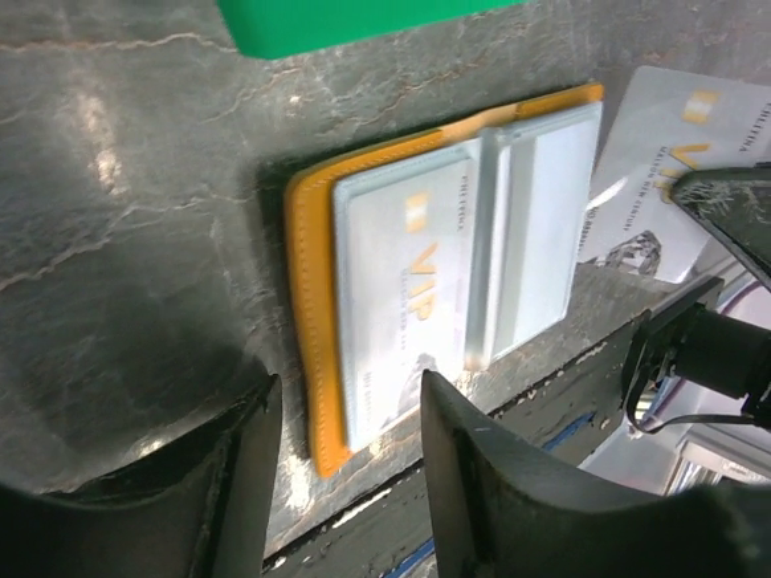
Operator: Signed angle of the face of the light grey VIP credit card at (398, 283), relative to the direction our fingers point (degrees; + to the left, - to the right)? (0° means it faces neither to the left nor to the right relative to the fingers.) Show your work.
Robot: Normal (right, down, forward): x=0.70, y=0.34, z=-0.63
Fingers: x=-0.04, y=-0.72, z=0.69
Result: -43
